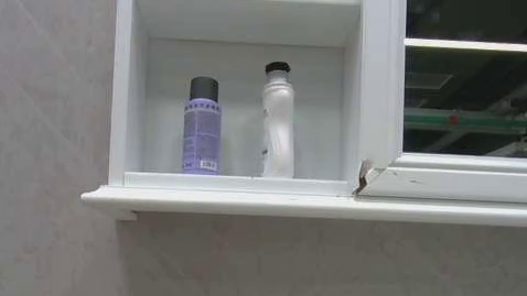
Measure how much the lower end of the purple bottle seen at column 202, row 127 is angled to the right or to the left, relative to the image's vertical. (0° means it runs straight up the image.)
left by 4°
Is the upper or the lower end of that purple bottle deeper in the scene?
upper
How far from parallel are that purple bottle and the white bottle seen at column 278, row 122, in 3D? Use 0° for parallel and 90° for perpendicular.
4°
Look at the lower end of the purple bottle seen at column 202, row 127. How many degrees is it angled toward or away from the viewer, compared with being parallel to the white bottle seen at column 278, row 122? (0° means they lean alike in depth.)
toward by 1°
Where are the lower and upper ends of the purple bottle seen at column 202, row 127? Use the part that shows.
column 198, row 174 and column 206, row 77
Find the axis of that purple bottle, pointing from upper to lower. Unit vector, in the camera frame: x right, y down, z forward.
(-0.05, 0.93, -0.35)
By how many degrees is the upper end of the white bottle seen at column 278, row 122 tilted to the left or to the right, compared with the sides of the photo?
0°
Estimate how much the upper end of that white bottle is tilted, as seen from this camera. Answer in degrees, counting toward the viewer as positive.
-23
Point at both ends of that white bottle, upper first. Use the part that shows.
column 278, row 62 and column 279, row 178
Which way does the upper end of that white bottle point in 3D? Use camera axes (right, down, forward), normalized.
(-0.01, -0.94, 0.33)
